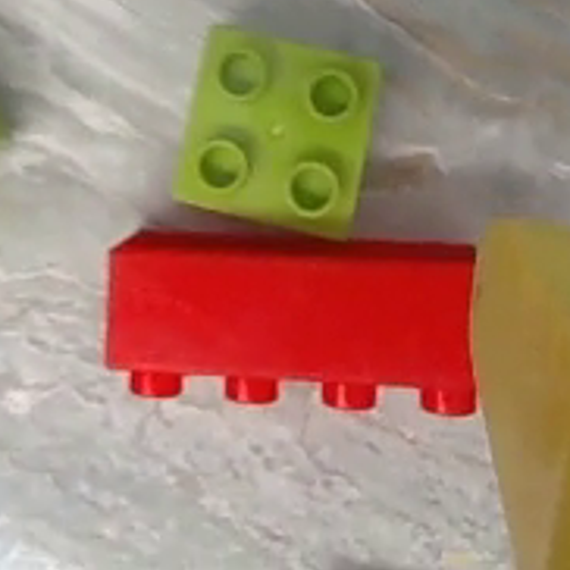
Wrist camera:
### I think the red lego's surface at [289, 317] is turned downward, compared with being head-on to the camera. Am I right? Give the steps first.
Normal (right, down, forward): x=-0.03, y=0.17, z=-0.99
Result: yep

